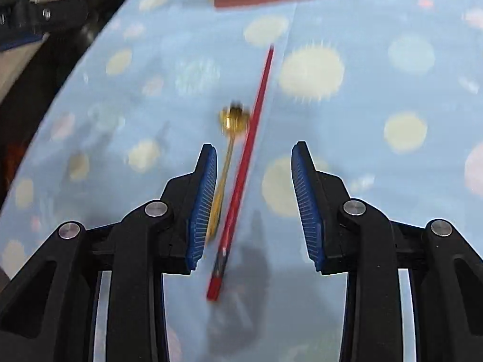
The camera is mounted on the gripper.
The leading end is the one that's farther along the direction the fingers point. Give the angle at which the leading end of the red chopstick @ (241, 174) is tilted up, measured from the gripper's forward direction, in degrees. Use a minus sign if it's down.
37
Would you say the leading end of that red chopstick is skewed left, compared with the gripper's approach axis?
no
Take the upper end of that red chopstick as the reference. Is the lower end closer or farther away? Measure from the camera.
closer
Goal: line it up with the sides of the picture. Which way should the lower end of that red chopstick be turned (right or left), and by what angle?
turn it 13 degrees right
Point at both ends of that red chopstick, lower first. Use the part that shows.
(210, 301) and (271, 46)
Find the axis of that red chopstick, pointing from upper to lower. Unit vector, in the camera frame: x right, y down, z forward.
x=-0.22, y=0.93, z=-0.31
